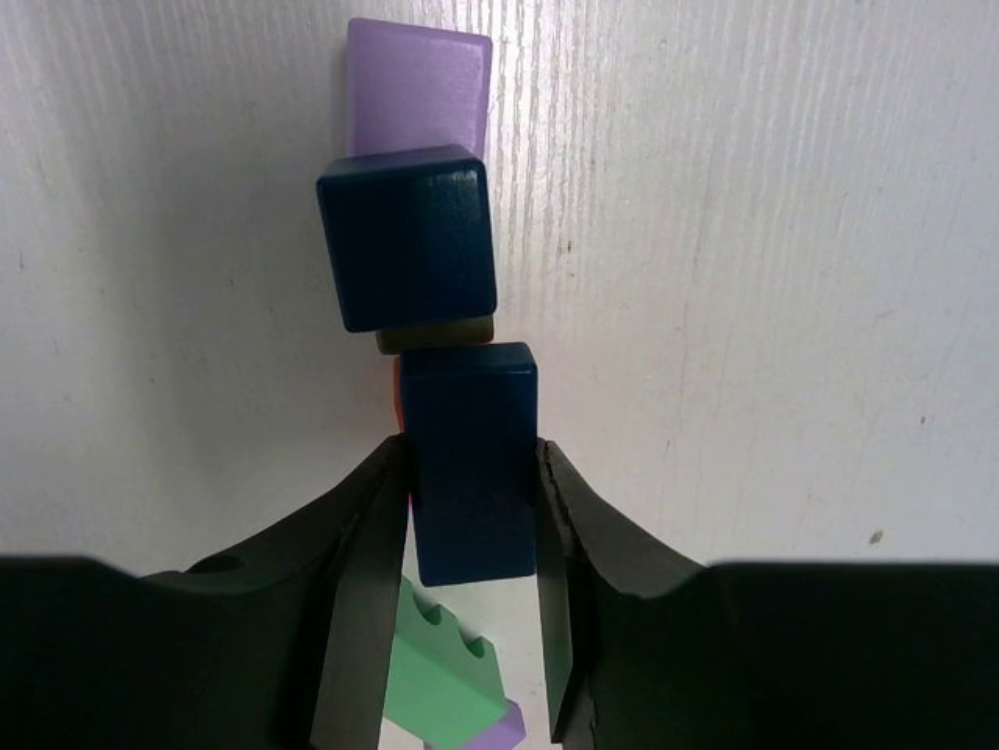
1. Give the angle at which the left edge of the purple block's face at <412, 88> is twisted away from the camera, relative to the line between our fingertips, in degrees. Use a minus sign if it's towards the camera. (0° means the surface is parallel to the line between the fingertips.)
-10
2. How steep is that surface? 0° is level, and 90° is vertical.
2°
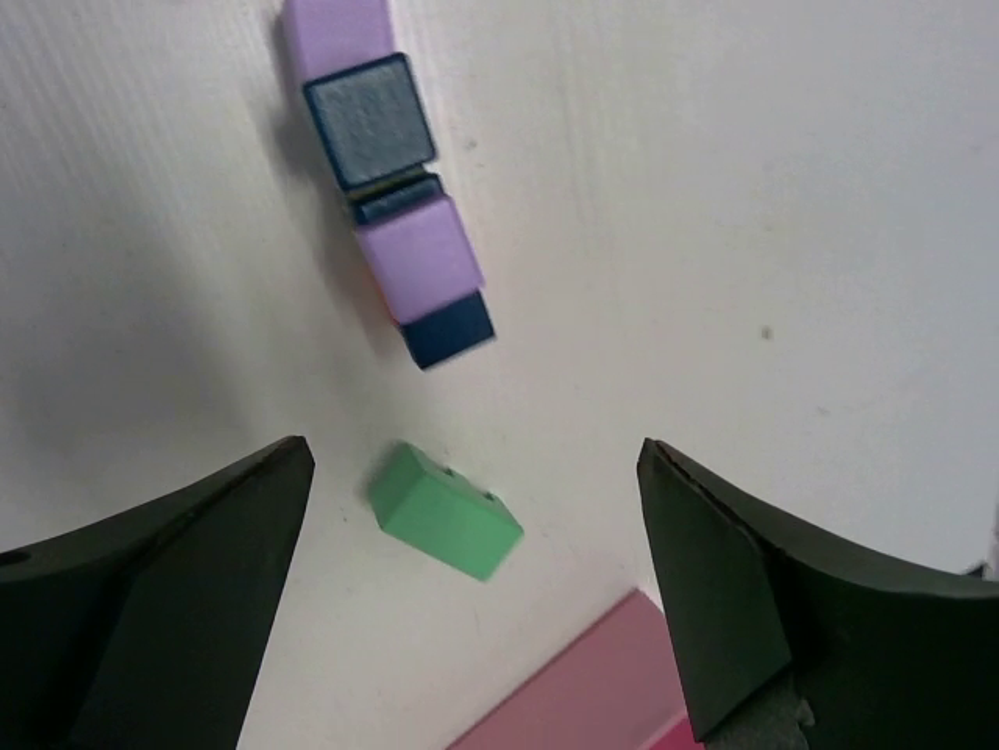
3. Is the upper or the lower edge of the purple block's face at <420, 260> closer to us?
the upper edge
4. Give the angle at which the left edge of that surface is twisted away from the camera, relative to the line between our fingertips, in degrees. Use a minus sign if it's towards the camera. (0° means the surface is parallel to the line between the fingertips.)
-19
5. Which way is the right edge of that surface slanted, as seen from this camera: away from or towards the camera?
away from the camera
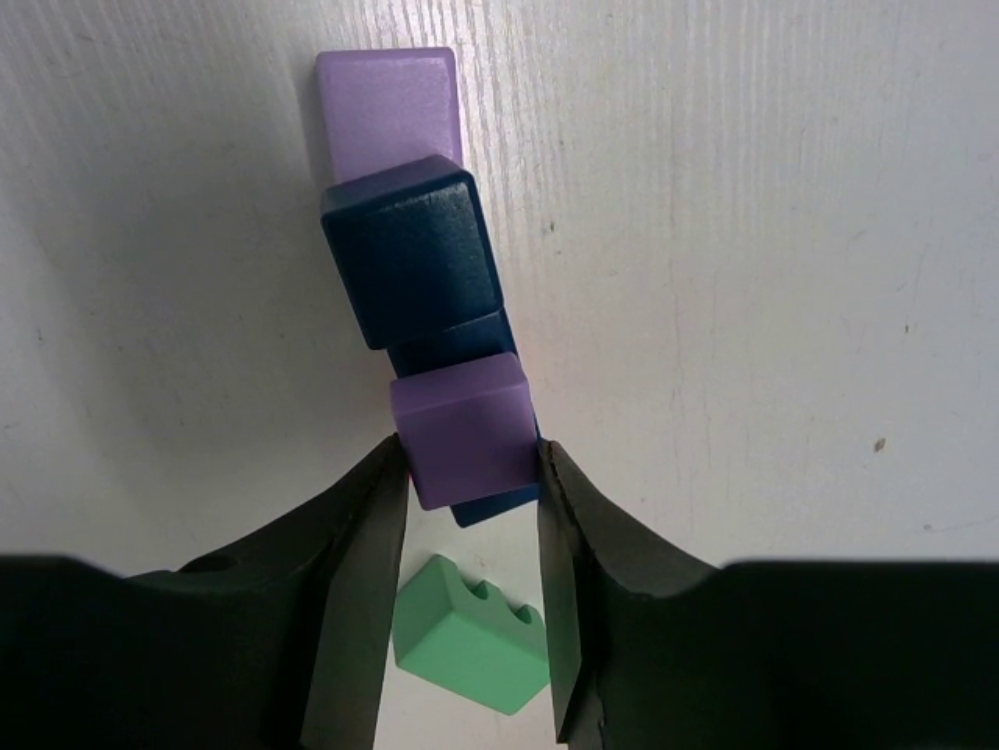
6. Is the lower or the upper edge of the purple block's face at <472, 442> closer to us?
the upper edge
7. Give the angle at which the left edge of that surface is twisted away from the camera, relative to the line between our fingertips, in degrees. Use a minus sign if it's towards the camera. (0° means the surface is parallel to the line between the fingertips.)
-11
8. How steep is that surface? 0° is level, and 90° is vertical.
7°
